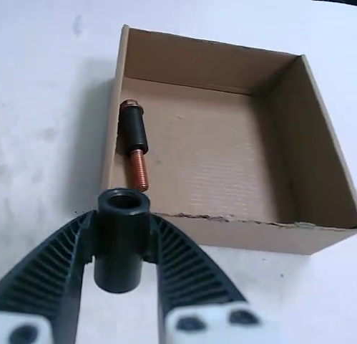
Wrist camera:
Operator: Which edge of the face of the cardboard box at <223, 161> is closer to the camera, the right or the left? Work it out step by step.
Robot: Normal (right, down, forward): (0.26, -0.54, -0.80)
Result: left
